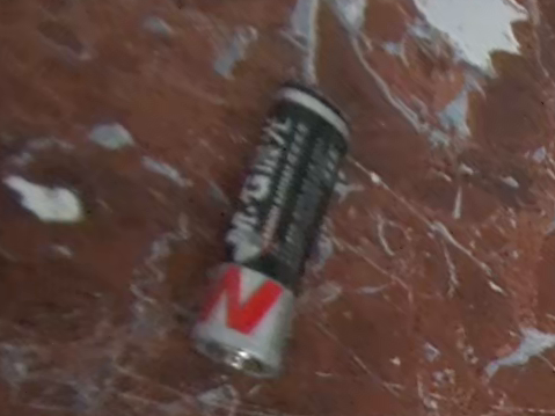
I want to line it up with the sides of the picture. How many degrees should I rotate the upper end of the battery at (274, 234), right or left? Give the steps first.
Ends: upper (316, 93); lower (233, 368)
Result: turn it left by 17 degrees
